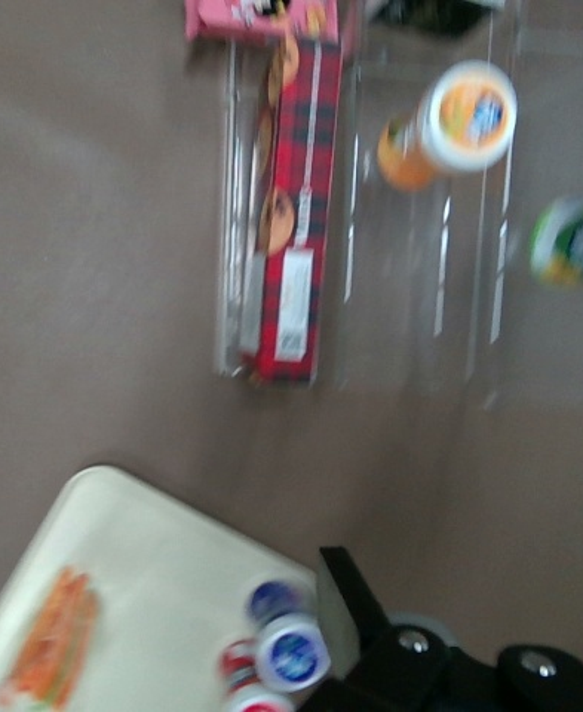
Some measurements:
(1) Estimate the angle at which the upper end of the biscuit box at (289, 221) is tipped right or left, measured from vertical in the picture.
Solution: 6 deg right
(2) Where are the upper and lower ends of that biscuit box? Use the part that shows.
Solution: (308, 36) and (272, 383)
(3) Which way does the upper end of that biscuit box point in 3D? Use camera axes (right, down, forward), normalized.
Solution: (0.11, -0.99, -0.09)
